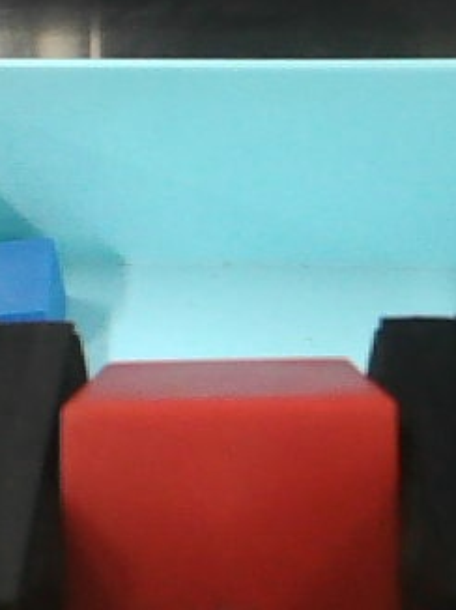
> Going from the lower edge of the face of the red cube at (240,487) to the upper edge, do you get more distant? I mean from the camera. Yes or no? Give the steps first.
Normal (right, down, forward): (0.05, 0.12, -0.99)
Result: no
